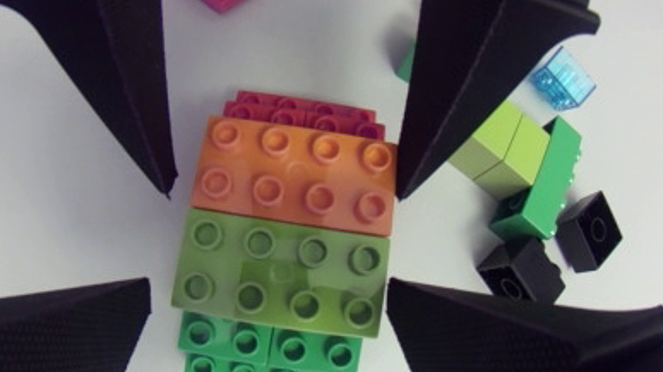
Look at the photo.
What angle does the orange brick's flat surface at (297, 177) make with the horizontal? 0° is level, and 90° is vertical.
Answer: 5°.
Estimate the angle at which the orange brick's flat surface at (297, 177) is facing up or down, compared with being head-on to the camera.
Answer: 20° up.
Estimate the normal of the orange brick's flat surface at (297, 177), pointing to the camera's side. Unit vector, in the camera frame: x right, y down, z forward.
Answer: [0.21, -0.32, -0.92]
